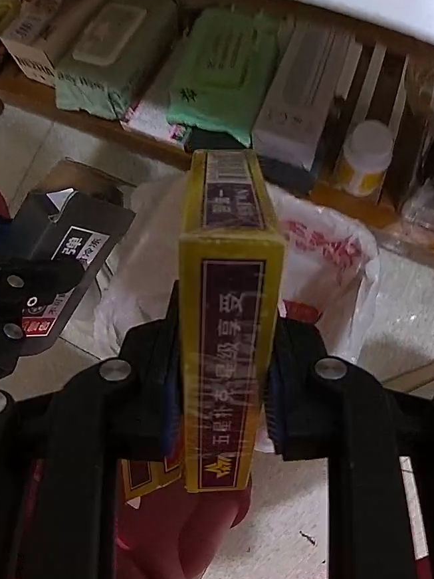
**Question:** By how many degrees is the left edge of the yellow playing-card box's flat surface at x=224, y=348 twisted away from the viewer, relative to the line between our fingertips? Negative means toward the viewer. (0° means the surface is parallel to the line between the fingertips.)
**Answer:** 0

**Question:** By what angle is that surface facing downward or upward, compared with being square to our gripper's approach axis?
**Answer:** 7° down

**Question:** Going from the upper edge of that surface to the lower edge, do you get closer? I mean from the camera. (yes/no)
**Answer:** no

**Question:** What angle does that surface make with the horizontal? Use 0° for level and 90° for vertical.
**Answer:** 42°

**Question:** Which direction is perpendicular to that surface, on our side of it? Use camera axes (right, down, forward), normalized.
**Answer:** x=-0.01, y=0.58, z=-0.81

